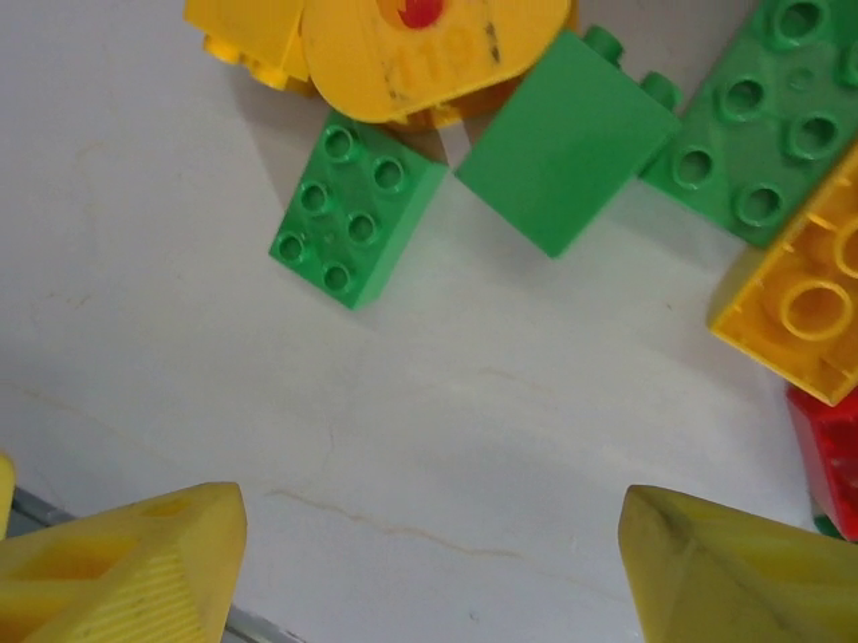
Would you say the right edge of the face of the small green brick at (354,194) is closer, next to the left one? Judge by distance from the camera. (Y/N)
Y
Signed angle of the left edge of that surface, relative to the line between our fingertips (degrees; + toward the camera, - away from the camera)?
-15
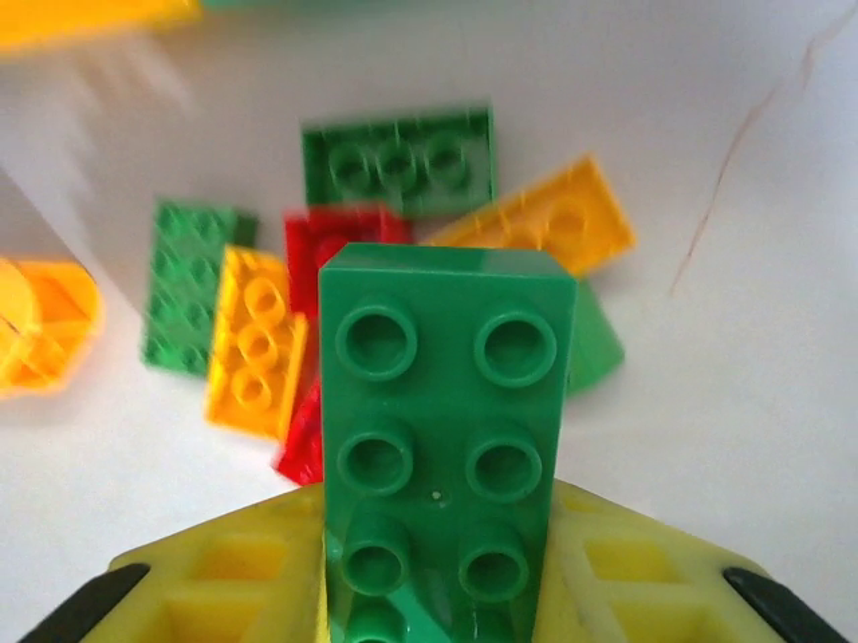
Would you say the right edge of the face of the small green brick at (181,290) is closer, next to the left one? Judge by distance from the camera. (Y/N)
Y
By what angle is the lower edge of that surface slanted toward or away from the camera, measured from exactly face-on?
away by 2°
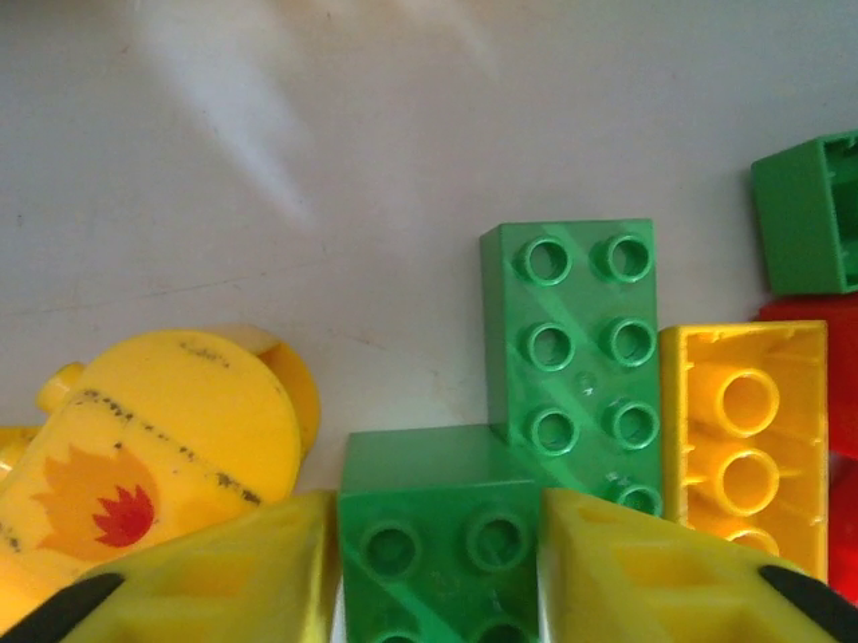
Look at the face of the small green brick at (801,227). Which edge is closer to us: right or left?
right
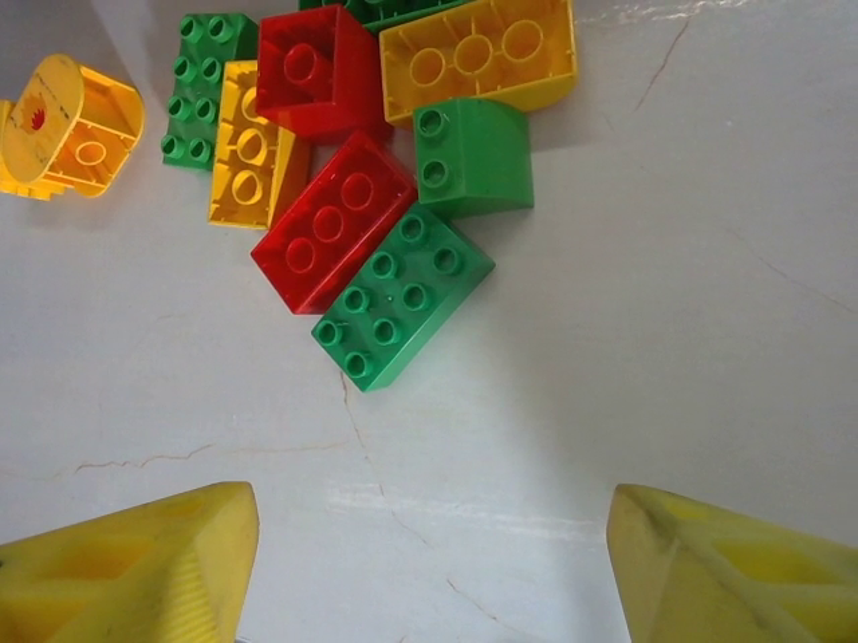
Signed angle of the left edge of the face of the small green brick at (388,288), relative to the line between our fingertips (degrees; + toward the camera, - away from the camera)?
-20
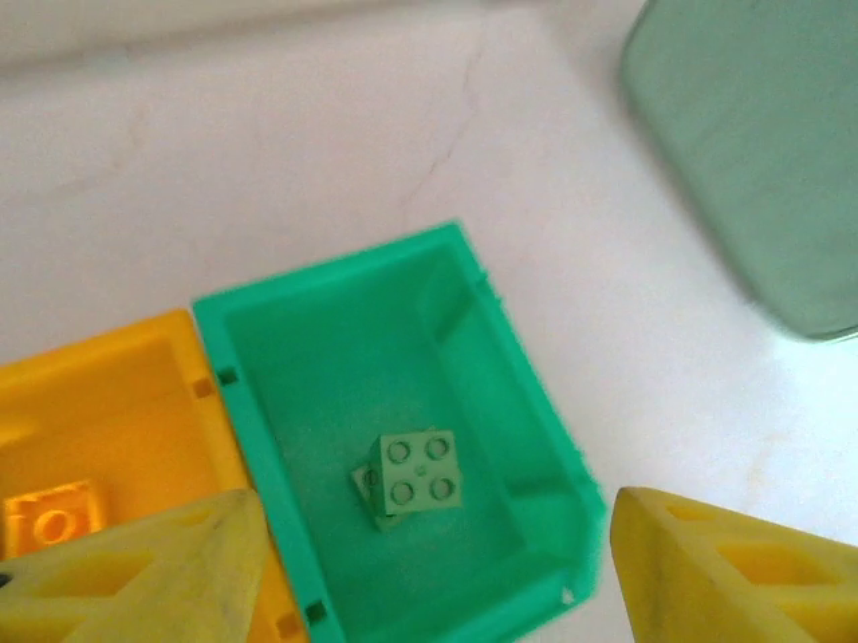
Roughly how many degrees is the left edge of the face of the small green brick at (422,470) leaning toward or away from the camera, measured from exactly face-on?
toward by 6°
